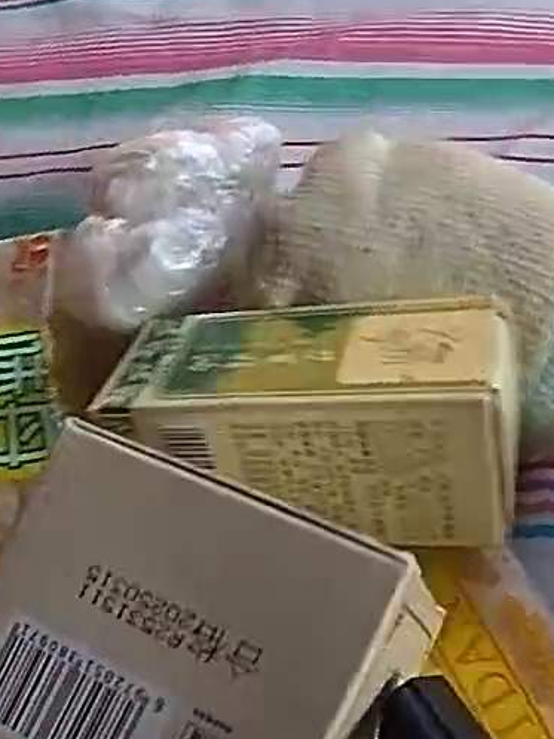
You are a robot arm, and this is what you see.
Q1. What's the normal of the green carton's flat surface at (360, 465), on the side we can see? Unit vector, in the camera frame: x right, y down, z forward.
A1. [-0.24, 0.53, -0.81]

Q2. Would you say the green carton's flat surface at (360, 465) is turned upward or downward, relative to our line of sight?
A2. down

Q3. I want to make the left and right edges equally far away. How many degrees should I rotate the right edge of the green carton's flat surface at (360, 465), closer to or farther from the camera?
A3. turn it farther from the camera by 13 deg

